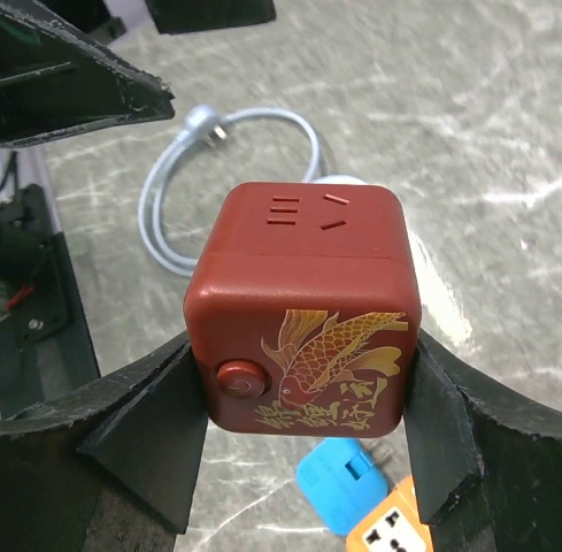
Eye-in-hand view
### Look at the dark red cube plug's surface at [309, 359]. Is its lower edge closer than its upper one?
no

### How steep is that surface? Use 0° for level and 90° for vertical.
55 deg

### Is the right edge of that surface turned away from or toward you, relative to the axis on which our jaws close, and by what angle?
toward by 2 deg

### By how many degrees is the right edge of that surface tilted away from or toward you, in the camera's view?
toward by 5 deg

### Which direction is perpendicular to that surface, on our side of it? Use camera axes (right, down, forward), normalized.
x=-0.11, y=0.61, z=-0.79

